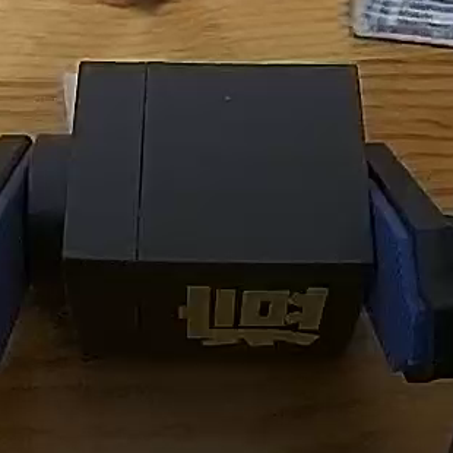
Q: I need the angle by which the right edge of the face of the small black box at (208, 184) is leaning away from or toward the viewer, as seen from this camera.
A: 0 degrees
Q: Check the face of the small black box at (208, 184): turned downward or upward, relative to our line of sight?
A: Up
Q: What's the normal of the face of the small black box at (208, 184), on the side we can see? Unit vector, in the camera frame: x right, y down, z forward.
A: x=0.02, y=-0.48, z=-0.88
